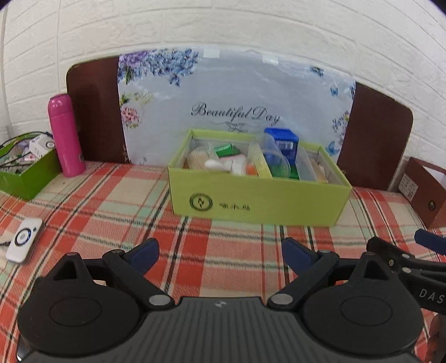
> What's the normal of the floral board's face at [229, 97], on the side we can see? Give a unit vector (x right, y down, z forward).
(-0.06, 0.55, -0.84)
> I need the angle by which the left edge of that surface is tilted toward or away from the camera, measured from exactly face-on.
2 deg away from the camera.
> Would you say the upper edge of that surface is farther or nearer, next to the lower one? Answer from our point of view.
Nearer.
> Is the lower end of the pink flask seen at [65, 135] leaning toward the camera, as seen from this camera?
No.
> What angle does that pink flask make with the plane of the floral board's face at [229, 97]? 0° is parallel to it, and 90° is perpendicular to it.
2 deg.
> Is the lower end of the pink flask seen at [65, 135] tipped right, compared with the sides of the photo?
Yes.
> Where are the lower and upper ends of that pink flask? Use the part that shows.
[76, 176] and [57, 94]
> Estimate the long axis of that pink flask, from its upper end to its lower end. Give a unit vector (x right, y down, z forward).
(-0.03, 0.85, 0.52)
